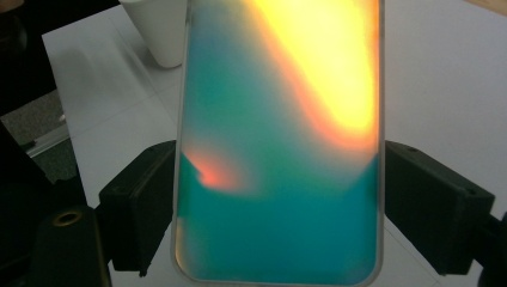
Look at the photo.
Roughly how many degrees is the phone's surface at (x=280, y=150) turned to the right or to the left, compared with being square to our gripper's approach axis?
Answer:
0 degrees
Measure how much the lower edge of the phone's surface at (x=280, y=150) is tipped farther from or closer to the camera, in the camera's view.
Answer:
closer by 2 degrees
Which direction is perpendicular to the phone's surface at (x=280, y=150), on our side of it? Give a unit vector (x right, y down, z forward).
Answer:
[0.01, -0.06, -1.00]
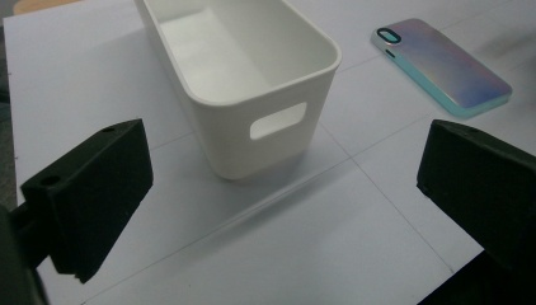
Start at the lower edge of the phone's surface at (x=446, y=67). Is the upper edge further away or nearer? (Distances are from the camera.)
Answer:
further away
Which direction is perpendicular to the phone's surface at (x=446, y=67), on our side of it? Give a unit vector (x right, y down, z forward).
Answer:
[0.01, -0.56, -0.83]
